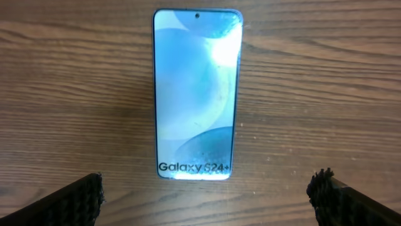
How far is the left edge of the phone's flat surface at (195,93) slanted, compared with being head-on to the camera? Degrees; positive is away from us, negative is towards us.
-1
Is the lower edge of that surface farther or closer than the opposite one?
Farther.
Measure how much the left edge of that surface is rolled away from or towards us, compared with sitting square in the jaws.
Towards by 2 deg.
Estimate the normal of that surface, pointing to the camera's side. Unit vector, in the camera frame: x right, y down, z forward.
(0.03, 0.25, -0.97)
